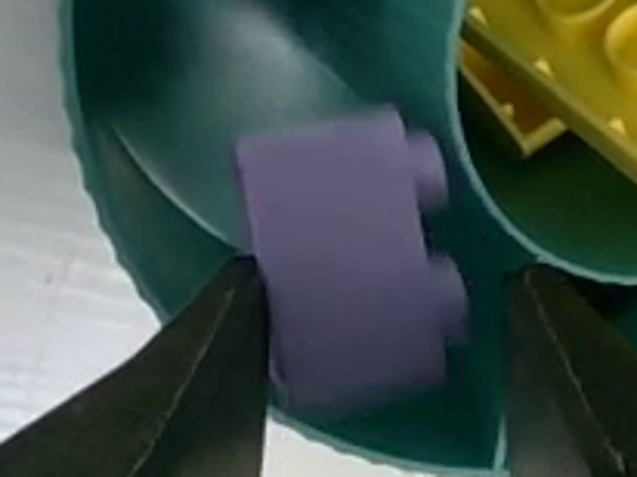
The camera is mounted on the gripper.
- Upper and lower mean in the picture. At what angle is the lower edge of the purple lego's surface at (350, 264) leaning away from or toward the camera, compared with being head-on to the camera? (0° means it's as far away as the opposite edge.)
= away by 11 degrees
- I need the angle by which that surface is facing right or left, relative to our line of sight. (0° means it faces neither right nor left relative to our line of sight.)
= right by 6 degrees
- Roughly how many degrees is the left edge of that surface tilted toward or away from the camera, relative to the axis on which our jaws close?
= toward by 8 degrees
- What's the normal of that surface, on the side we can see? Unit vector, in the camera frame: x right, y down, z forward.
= [0.07, 0.17, -0.98]
